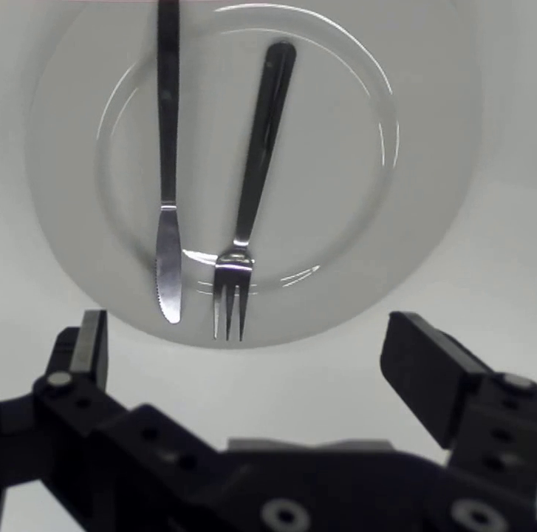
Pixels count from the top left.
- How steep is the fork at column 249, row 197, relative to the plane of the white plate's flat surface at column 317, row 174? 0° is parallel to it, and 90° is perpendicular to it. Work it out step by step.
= Ends: upper column 285, row 41; lower column 217, row 339
Axis, lower to upper (right, down, forward): x=0.22, y=-0.86, z=-0.46
Other normal: x=0.16, y=0.50, z=-0.85
Result: 0°
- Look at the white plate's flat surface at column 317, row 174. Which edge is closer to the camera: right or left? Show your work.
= Normal (right, down, forward): x=0.16, y=0.50, z=-0.85
Result: Left
